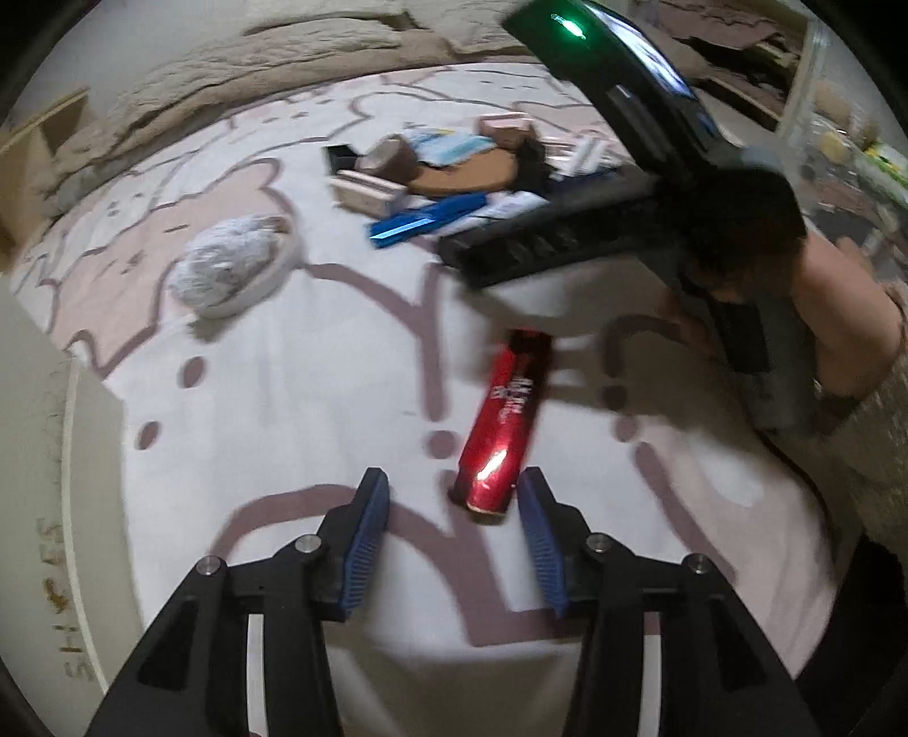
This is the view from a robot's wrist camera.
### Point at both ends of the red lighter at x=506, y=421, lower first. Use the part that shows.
x=475, y=511 and x=534, y=329

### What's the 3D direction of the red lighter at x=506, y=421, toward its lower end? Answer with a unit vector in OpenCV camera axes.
(-0.34, 0.79, -0.51)

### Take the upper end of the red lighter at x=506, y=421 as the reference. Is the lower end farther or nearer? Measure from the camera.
nearer

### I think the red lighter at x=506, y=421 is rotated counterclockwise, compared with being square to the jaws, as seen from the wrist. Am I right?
no

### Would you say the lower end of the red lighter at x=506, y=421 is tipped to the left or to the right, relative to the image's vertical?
left

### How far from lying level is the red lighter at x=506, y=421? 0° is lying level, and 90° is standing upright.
0 deg

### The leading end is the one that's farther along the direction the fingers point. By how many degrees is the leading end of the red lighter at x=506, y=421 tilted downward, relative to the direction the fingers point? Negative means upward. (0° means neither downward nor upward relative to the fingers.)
-45

